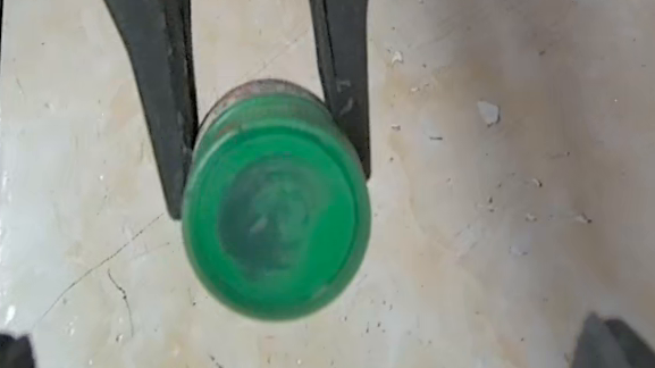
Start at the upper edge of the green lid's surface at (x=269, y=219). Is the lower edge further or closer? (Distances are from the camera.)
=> Further.
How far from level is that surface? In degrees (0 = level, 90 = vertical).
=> 29°.
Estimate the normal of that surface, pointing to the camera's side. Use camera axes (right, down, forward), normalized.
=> (0.14, 0.26, -0.96)
